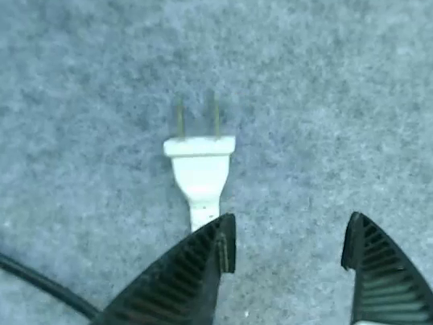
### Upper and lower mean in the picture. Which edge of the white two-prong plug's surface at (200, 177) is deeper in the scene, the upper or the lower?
lower

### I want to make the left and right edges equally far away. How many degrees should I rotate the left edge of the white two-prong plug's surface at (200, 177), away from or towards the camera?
turn it 3 degrees towards the camera

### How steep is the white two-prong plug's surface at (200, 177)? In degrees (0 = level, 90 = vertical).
2 degrees

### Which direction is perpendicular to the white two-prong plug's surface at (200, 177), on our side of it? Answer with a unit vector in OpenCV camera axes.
[-0.02, 0.31, -0.95]

